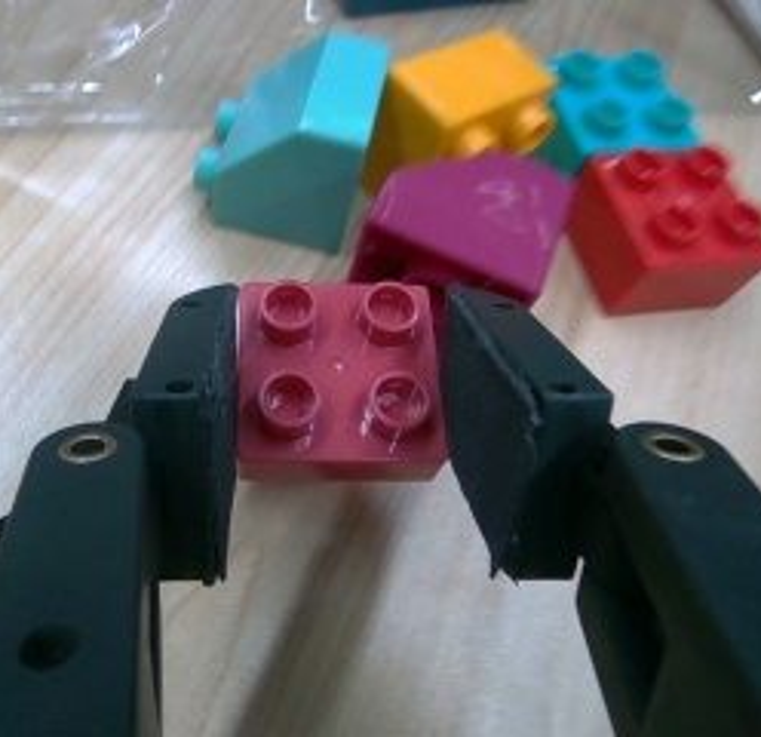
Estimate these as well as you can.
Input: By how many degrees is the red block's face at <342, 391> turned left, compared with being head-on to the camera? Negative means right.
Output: -3
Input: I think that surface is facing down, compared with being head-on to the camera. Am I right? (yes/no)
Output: no
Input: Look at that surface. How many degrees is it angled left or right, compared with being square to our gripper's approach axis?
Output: left by 1°
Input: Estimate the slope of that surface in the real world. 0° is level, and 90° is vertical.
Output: 8°
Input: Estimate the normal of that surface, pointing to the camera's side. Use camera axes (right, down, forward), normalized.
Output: [0.10, -0.43, -0.90]
